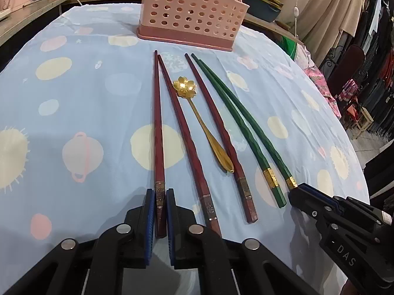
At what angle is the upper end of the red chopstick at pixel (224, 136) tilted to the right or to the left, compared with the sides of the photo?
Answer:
22 degrees left.
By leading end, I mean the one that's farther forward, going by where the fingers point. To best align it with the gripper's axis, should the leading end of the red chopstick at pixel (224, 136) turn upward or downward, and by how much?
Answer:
Turn it 42 degrees down.
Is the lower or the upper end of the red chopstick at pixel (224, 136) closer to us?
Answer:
Lower.
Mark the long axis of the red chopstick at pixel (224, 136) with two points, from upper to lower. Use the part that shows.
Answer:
(185, 53) and (253, 222)
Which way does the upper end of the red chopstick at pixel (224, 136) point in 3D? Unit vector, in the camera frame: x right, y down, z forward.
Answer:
(-0.25, -0.84, 0.48)
